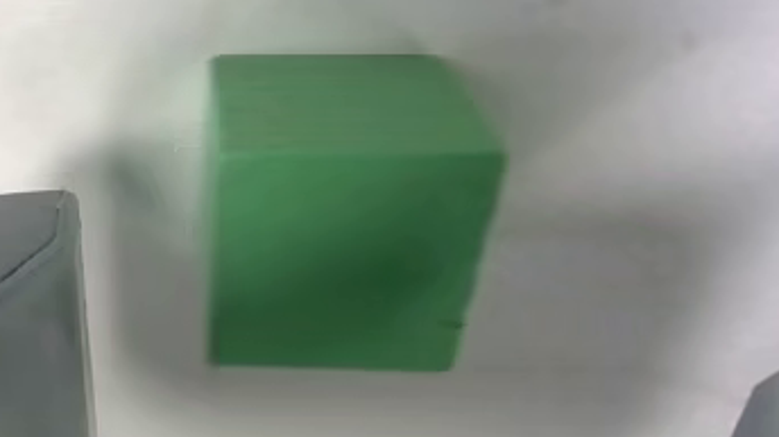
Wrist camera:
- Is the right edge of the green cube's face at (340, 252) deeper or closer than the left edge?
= deeper
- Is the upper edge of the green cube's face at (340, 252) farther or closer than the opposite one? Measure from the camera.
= closer
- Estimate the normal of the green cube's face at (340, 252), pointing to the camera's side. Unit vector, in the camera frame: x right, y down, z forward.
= x=0.18, y=0.47, z=-0.86
